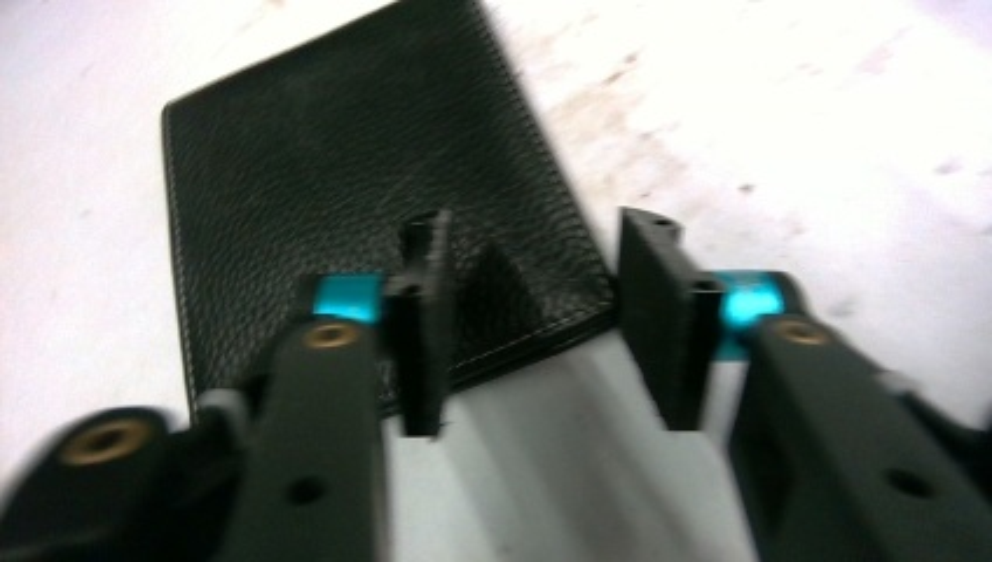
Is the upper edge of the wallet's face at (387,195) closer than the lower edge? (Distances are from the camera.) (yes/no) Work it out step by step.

Normal (right, down, forward): x=-0.22, y=-0.32, z=-0.92
Result: No

